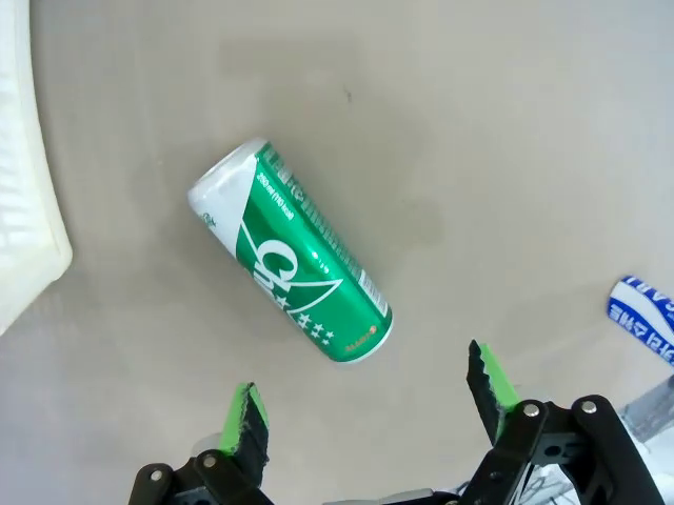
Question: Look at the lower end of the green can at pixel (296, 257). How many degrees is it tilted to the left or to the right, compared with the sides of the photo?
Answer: 40 degrees to the right

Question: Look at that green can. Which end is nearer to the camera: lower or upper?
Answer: the upper end

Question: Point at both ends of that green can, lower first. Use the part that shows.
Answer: (375, 350) and (218, 161)

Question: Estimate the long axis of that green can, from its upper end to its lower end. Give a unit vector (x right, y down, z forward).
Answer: x=0.57, y=0.73, z=0.37

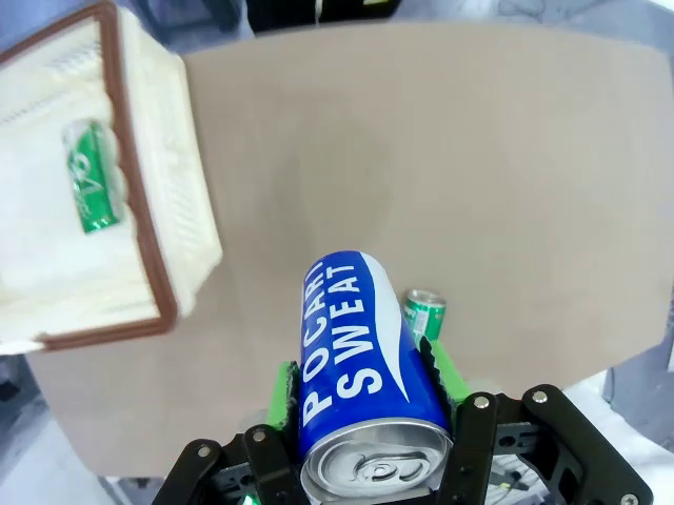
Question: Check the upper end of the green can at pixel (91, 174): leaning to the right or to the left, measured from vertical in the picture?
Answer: to the left

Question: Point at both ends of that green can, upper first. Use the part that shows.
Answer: (84, 118) and (102, 229)

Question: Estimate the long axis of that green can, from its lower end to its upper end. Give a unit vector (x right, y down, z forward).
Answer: x=-0.14, y=-0.96, z=-0.24

